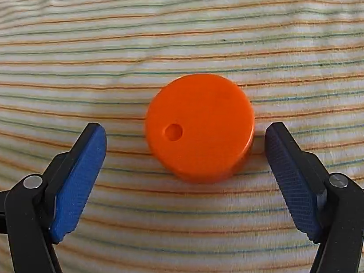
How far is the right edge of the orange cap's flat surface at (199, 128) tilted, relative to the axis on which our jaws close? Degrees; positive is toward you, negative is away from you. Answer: 10
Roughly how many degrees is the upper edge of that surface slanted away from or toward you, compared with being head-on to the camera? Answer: Away by 17 degrees.
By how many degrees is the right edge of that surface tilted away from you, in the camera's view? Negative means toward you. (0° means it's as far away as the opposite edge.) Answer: -8
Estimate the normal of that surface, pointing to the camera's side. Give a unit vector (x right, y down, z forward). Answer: x=-0.19, y=-0.26, z=-0.95
